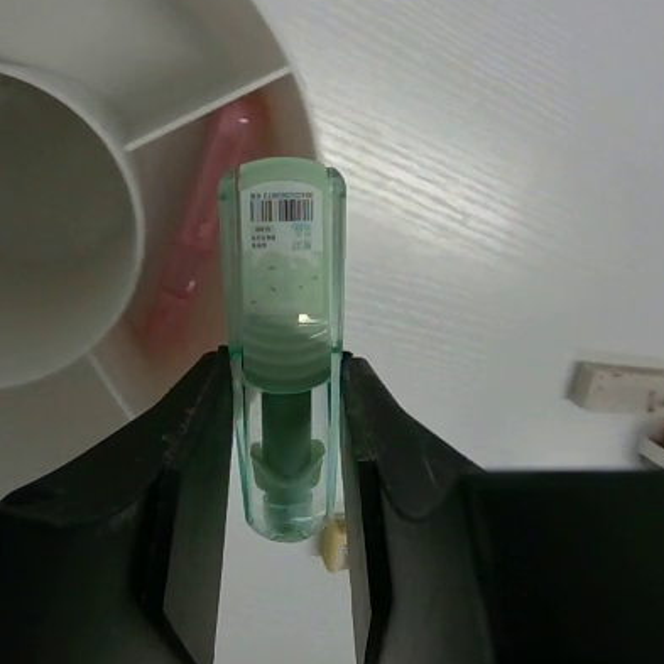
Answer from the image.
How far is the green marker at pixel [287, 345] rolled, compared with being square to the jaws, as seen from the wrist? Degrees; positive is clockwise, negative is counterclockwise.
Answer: 0
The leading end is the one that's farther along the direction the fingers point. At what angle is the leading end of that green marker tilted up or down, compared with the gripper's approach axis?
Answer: Up by 49°.
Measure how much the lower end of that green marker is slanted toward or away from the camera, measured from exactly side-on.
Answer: Away by 15°.
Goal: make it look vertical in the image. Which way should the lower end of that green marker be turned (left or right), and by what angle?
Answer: Turn it left by 1°.
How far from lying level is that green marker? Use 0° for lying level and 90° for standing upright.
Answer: 7°.
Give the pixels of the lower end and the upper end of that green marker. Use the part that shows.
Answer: [290, 540] and [283, 159]
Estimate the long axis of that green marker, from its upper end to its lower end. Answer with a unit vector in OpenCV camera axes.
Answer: (0.01, 0.98, 0.22)
